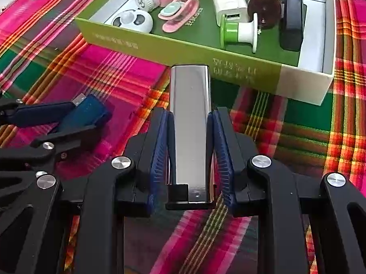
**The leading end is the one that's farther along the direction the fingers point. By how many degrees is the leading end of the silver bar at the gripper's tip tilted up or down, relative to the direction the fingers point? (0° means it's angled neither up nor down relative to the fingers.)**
Up by 38 degrees

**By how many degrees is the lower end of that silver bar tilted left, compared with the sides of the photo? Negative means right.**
0

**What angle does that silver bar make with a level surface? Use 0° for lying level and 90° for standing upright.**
9 degrees

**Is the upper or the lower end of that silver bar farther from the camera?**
The upper end

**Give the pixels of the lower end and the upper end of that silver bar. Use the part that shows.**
column 190, row 209 and column 189, row 65

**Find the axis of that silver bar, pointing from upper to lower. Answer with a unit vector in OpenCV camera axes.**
[-0.01, 0.95, -0.30]

